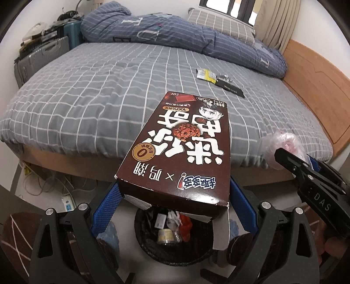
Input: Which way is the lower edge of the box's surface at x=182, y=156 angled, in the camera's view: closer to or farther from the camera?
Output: Closer.
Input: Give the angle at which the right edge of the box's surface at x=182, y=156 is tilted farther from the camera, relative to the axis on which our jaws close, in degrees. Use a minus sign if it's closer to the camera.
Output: 3
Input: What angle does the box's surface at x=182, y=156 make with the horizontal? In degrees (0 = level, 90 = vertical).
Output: 8°.
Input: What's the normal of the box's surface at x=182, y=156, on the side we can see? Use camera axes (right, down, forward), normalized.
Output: x=0.06, y=-0.67, z=-0.74
